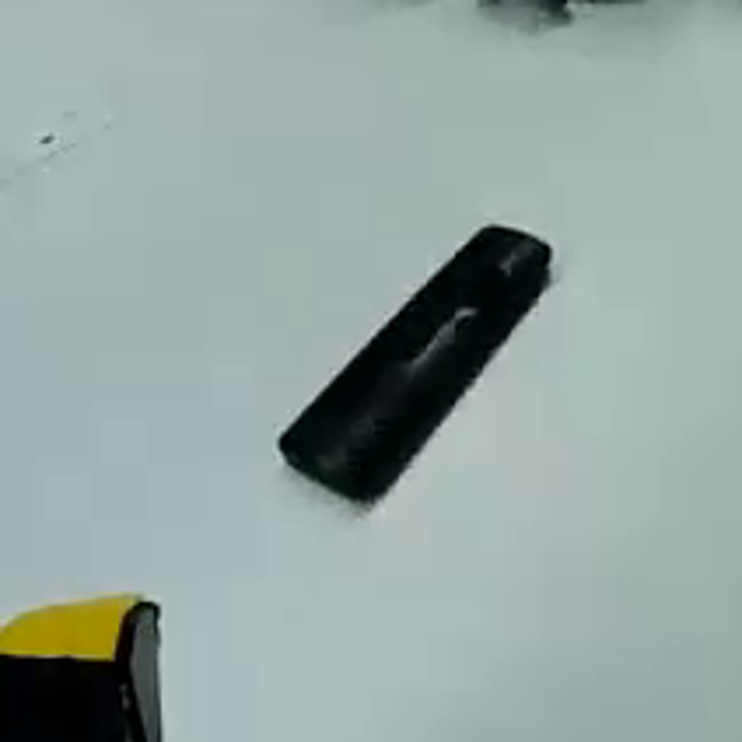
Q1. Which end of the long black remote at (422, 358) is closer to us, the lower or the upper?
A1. Lower.

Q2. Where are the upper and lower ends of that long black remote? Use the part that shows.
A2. (532, 232) and (315, 485)

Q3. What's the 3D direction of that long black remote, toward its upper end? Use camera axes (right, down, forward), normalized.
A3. (0.59, -0.64, 0.49)

